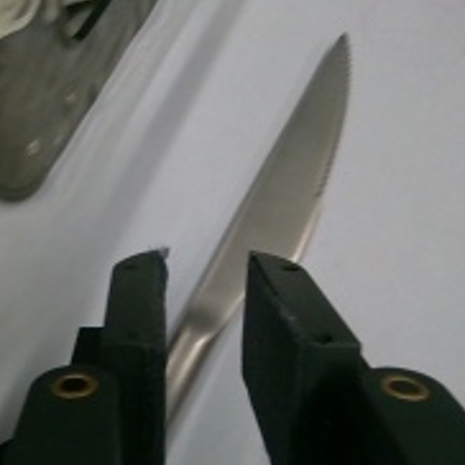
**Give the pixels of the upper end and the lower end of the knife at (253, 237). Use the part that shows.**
(366, 46) and (150, 411)

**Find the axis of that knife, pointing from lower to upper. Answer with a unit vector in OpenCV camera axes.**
(0.45, -0.74, 0.50)

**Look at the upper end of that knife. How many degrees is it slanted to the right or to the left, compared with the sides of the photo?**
To the right by 31 degrees

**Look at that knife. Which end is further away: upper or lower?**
The upper end

